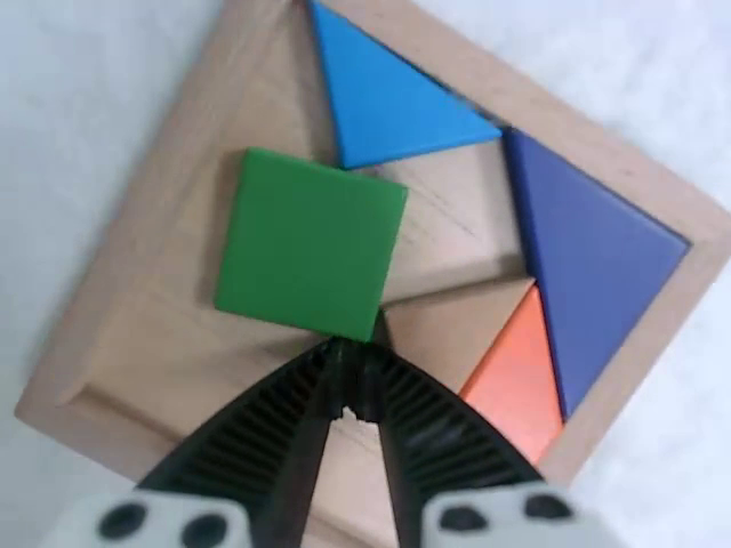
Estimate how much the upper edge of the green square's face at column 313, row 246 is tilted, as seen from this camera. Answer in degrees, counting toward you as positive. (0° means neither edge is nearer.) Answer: 7
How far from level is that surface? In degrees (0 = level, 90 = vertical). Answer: 2°
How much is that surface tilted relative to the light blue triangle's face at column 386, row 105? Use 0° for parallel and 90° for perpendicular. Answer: 2°
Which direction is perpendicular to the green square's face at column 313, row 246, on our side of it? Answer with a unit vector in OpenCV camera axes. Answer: (0.01, 0.18, -0.98)
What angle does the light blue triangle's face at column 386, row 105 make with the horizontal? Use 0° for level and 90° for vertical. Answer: 1°
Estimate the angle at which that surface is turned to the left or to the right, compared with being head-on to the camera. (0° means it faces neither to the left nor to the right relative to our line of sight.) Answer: Right by 4°
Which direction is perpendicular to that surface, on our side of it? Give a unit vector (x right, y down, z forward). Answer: (0.03, 0.16, -0.99)
